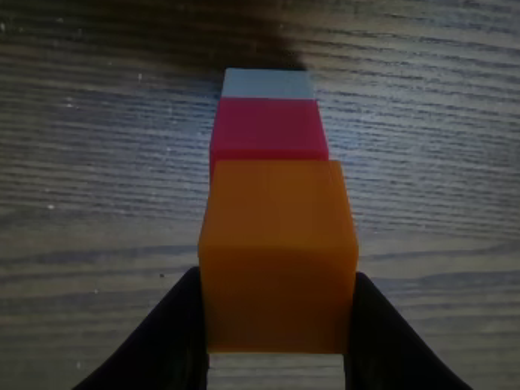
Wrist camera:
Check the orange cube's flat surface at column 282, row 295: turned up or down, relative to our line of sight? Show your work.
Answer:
Normal (right, down, forward): (-0.03, 0.47, -0.88)
Result: down
